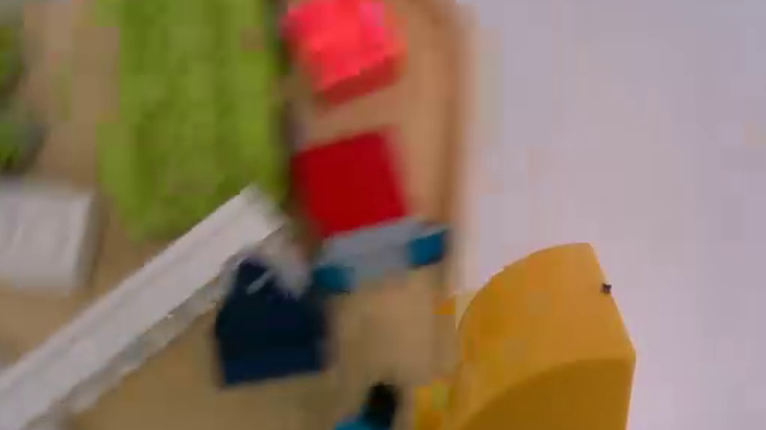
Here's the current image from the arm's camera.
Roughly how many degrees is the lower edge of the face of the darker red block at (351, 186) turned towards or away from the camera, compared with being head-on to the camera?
away by 1 degree
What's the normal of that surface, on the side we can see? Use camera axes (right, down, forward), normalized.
(0.02, 0.06, -1.00)
